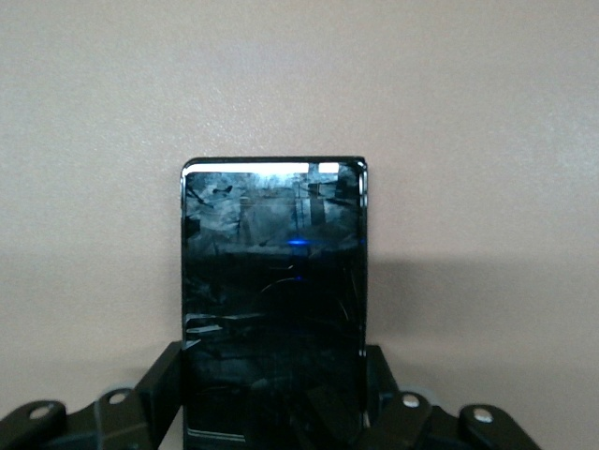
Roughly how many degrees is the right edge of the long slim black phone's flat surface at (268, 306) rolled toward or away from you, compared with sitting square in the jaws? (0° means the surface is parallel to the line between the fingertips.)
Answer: Toward by 3°.
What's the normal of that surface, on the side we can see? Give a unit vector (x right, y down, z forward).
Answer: (-0.04, 0.03, -1.00)
